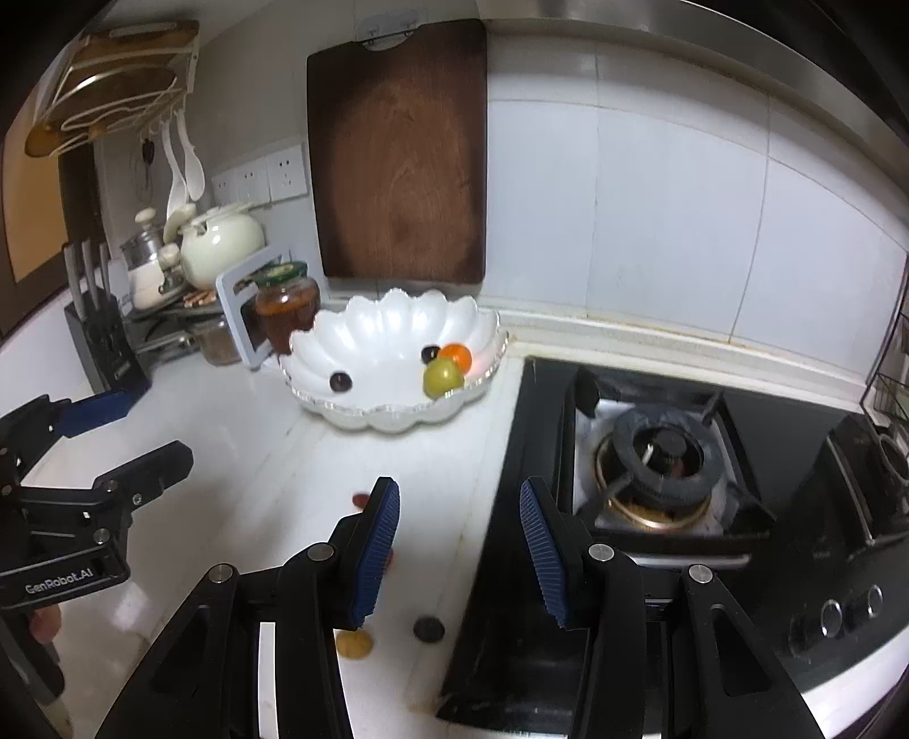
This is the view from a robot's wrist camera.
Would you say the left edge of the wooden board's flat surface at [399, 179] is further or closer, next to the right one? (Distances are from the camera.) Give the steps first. Normal (right, down, forward): [-0.28, 0.54, -0.79]
Result: further
